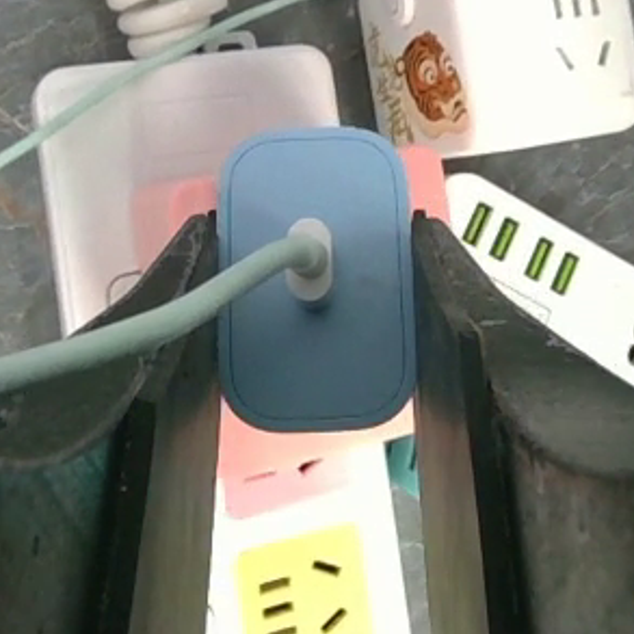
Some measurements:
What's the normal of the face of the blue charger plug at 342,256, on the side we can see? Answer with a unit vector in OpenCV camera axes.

(0.00, -0.06, -1.00)

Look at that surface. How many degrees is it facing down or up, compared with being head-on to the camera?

7° up

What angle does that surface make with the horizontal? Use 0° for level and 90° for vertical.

20°

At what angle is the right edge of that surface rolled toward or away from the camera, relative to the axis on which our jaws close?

1° away

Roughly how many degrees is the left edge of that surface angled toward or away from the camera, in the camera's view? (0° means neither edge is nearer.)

2° toward

